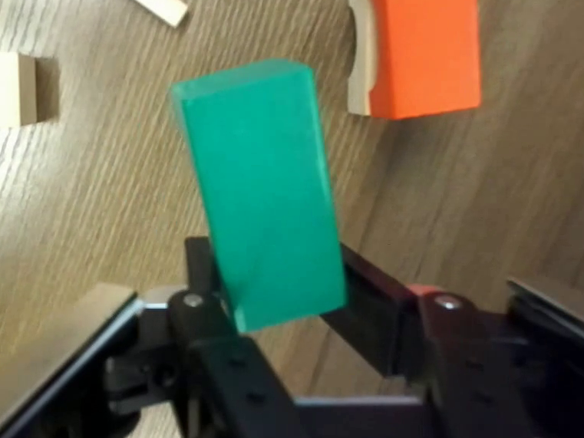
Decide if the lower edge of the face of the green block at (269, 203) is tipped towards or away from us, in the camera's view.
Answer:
Away.
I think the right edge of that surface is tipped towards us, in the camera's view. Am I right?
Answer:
No.
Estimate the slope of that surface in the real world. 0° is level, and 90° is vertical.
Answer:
6 degrees.
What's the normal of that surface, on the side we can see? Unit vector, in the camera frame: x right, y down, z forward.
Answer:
x=0.25, y=0.26, z=-0.93
